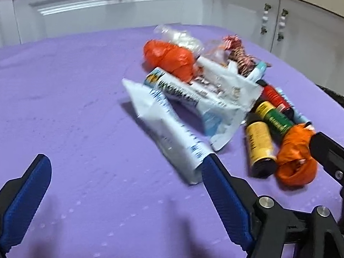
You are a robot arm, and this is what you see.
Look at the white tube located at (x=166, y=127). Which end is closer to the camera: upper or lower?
The lower end

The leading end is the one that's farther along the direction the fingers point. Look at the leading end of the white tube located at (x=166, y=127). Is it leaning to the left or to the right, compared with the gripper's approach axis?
To the left

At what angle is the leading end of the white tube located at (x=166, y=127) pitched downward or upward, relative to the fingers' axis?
Upward by 22 degrees

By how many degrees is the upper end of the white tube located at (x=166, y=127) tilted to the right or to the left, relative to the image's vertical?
To the left by 37 degrees

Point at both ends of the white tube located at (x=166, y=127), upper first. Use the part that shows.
(x=127, y=75) and (x=204, y=179)

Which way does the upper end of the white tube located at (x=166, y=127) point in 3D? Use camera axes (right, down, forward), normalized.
(-0.50, -0.65, 0.56)

